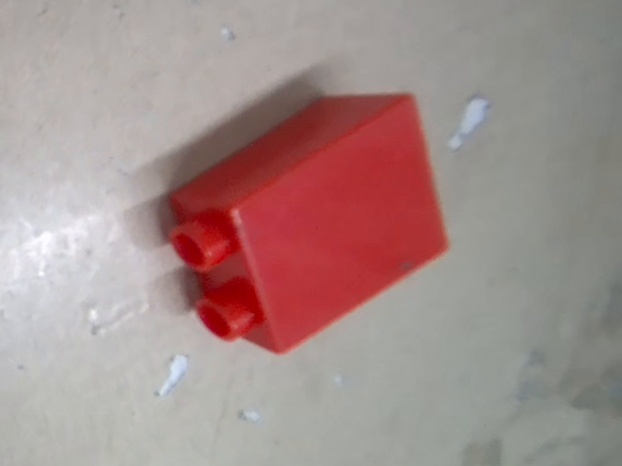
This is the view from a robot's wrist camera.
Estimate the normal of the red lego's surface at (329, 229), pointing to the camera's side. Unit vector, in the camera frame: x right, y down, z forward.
[0.74, 0.19, -0.65]

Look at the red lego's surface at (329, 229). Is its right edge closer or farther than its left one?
Farther

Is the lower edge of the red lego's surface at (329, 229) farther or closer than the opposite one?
Farther

